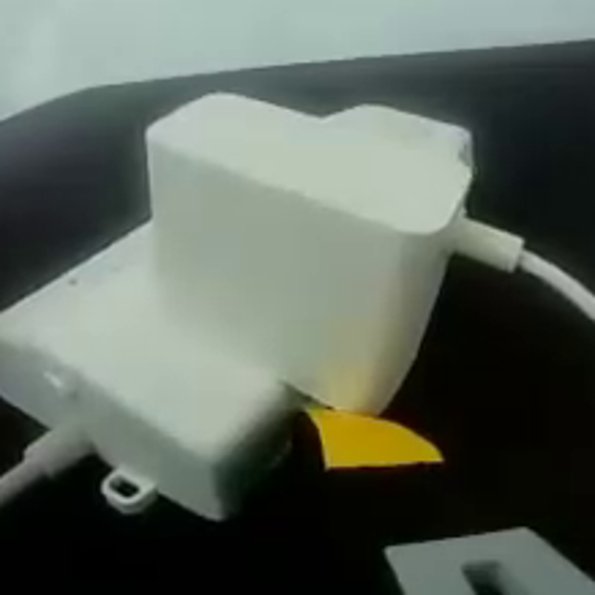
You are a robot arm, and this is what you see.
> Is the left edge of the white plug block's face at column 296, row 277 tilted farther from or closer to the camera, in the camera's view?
Farther.
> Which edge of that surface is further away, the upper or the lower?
Lower.
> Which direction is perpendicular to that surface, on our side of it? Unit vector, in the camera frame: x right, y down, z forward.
[-0.44, 0.55, -0.71]
